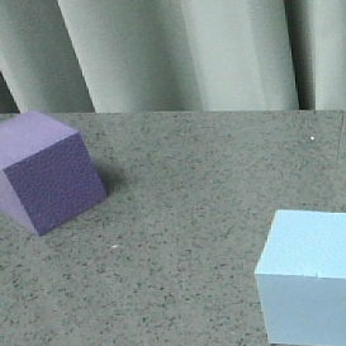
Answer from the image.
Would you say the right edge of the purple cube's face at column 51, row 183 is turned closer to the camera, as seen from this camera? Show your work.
Normal (right, down, forward): [0.62, 0.29, -0.73]
Result: nope
